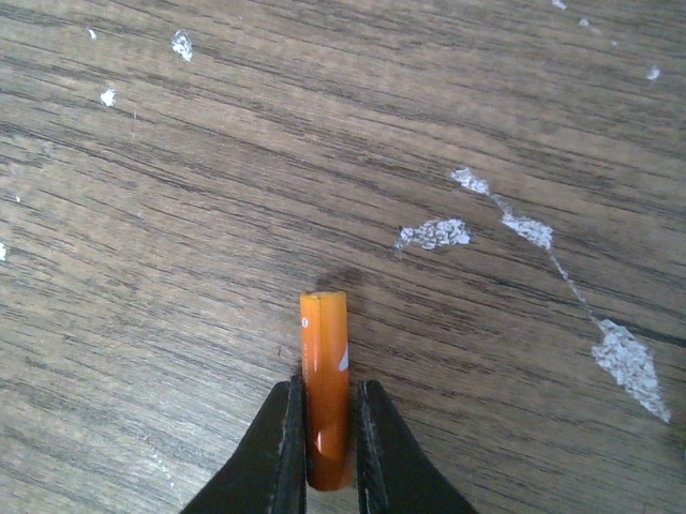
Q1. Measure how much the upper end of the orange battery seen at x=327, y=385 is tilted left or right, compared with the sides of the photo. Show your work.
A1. Ends: upper x=323, y=292; lower x=330, y=490
Result: left by 2 deg

